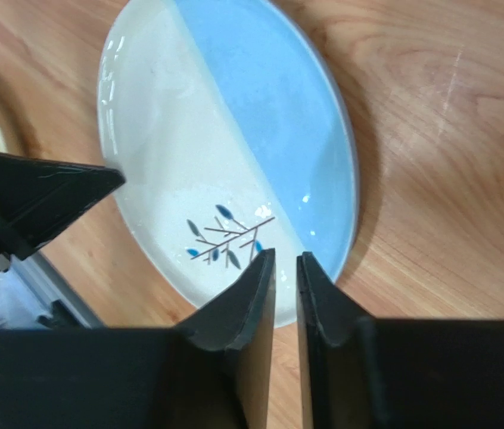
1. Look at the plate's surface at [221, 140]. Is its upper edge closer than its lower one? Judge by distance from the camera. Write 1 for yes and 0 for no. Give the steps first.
Normal (right, down, forward): (-0.65, 0.31, -0.70)
Result: 1
